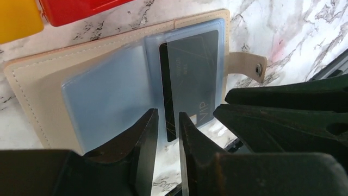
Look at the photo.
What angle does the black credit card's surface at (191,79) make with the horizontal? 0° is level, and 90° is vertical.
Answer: 2 deg
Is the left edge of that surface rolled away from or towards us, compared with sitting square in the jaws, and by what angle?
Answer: 35 deg towards
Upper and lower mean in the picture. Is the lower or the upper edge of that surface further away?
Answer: Lower
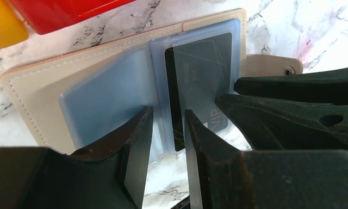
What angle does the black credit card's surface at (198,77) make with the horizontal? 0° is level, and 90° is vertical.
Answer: 2 deg
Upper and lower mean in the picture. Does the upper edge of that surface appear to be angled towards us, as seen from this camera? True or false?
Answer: True
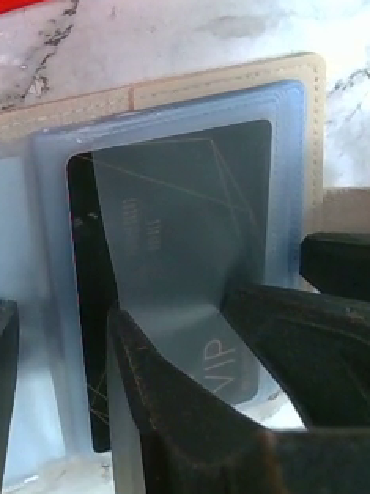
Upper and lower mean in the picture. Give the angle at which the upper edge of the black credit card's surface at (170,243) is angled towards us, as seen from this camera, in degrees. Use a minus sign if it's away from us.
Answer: 22
